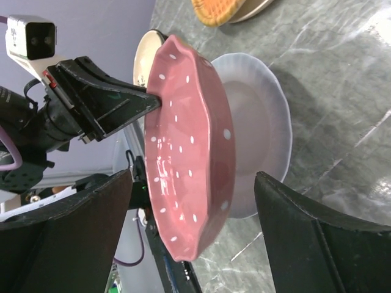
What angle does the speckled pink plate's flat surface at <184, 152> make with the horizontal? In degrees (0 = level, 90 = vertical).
12 degrees
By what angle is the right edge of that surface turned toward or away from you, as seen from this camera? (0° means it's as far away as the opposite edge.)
toward me by 72 degrees
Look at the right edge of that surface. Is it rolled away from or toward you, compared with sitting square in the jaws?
toward me
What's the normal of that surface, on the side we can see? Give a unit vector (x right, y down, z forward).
[-0.94, 0.06, -0.35]
